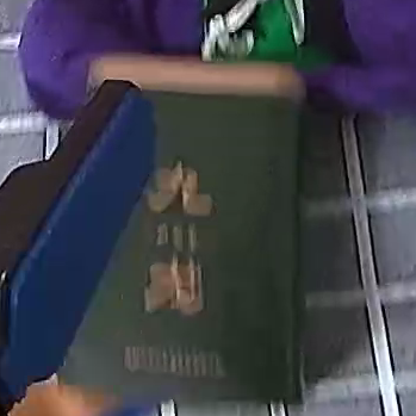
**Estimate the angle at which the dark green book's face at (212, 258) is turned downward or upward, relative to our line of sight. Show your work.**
Normal (right, down, forward): [-0.09, -0.20, -0.98]
Result: 8 deg upward

